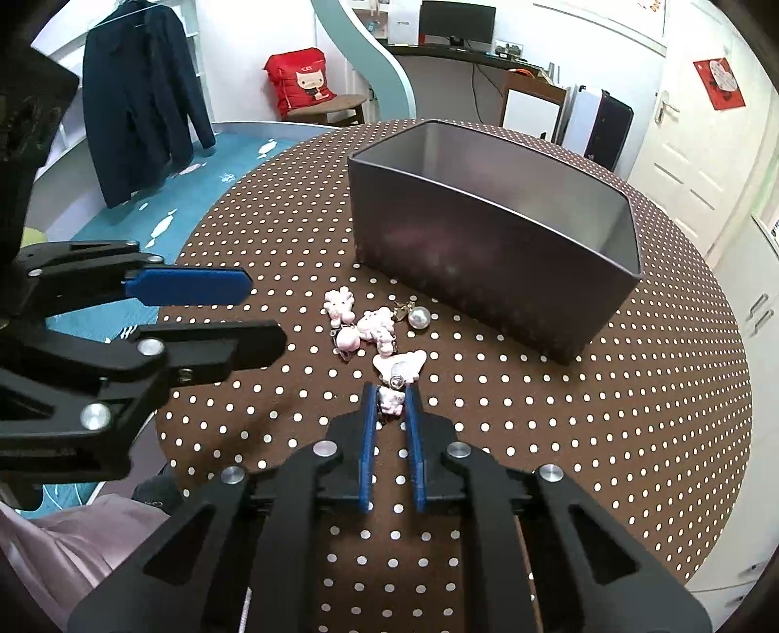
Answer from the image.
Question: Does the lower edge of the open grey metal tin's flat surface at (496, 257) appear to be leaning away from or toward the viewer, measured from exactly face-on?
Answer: away

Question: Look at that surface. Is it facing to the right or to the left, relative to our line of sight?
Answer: left

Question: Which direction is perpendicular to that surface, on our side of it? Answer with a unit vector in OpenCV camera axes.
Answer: x=-0.54, y=0.67, z=-0.50

